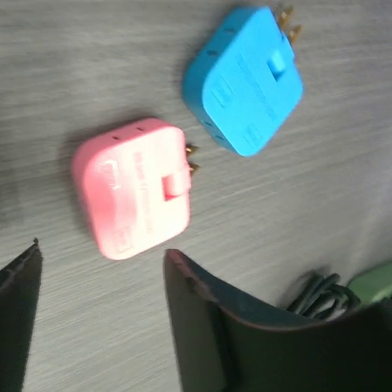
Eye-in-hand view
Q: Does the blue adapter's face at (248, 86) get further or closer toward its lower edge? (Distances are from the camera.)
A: further
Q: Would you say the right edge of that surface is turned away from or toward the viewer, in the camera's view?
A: away
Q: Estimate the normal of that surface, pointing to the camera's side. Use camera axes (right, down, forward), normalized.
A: (0.64, 0.39, -0.66)
